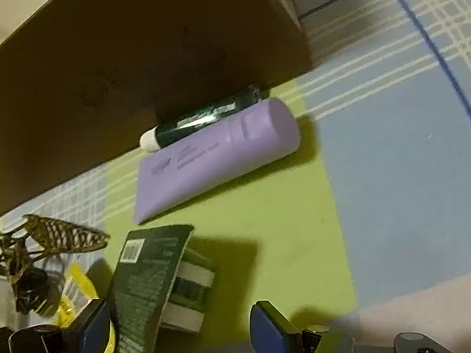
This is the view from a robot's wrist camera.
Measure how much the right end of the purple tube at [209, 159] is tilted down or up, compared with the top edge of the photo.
26° up
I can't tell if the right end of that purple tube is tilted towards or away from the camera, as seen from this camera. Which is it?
towards
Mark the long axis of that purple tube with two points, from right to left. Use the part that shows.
[294, 117] and [124, 202]
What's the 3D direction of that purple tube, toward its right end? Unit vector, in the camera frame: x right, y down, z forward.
x=0.74, y=-0.32, z=-0.59
